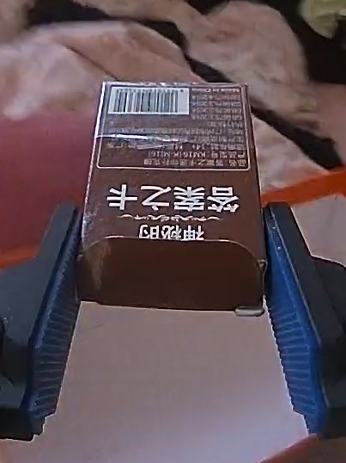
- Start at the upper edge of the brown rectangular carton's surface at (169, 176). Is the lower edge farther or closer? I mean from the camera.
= closer
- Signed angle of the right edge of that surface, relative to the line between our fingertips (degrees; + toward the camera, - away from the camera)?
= 0
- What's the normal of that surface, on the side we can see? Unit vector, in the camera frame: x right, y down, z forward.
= [0.01, -0.53, -0.85]
